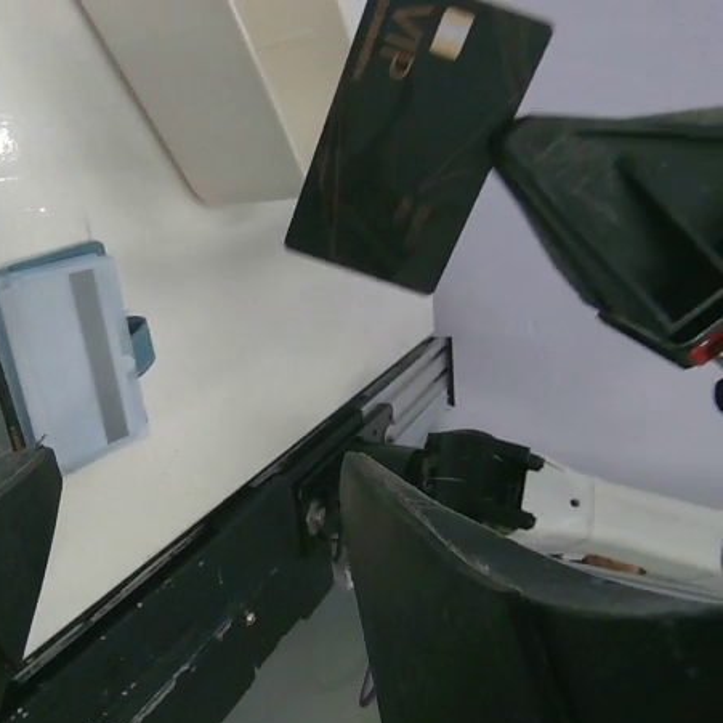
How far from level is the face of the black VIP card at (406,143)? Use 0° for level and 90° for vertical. 65 deg.
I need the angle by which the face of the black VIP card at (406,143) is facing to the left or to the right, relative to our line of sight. 5 deg right.
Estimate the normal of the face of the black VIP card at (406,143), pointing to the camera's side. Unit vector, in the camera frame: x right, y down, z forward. [0.03, 0.33, -0.95]
